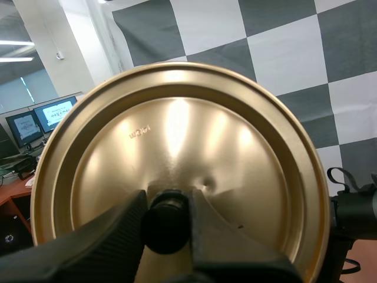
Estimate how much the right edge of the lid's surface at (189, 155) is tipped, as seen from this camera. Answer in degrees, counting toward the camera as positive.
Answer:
2
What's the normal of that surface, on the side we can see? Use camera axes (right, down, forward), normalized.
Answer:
(-0.04, -0.05, -1.00)
